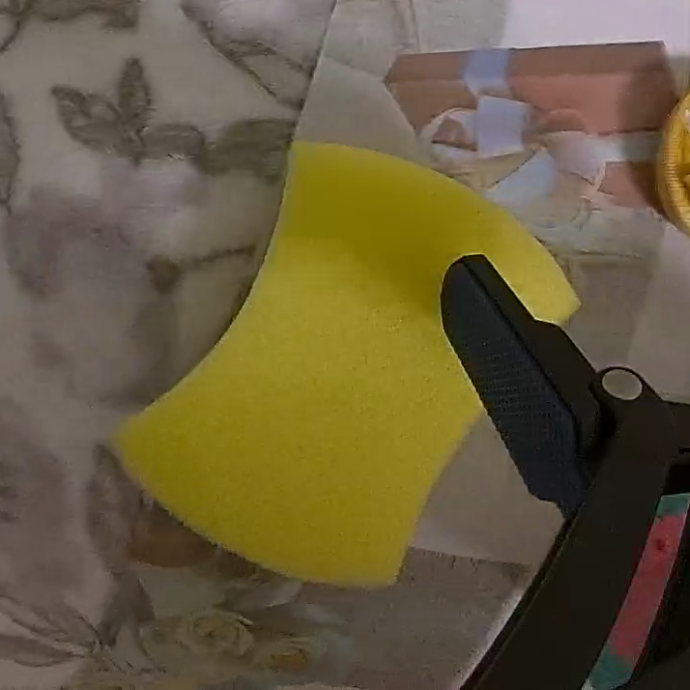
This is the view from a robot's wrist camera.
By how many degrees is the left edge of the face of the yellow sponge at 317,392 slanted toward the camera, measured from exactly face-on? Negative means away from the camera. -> 0
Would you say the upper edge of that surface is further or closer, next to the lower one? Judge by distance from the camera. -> closer
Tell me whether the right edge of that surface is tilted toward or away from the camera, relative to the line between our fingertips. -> toward the camera
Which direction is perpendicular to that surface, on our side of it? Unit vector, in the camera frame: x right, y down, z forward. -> (0.05, 0.12, -0.99)
